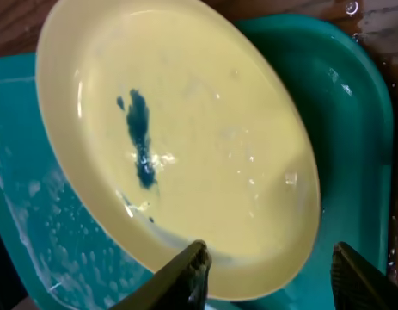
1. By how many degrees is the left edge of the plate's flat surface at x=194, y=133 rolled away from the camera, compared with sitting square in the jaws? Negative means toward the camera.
23
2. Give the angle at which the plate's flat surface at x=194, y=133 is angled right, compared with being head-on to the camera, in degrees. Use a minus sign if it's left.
-39
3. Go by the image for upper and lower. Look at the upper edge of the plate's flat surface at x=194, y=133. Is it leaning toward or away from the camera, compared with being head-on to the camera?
Toward
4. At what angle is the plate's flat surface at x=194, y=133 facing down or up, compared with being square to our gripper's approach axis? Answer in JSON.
{"direction": "down", "degrees": 1}
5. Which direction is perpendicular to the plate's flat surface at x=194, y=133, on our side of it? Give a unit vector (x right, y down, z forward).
[-0.58, 0.39, -0.71]
